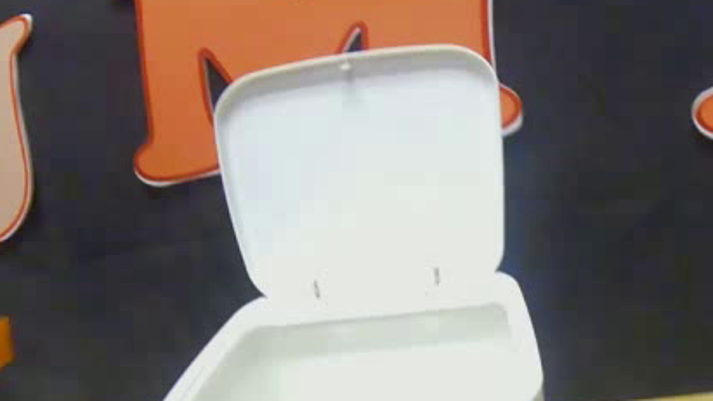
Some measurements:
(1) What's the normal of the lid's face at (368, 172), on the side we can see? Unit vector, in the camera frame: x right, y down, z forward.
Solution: (-0.19, 0.23, -0.95)
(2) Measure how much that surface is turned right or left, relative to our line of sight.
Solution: left by 10 degrees
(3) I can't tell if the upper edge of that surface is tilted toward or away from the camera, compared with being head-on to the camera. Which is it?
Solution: toward the camera
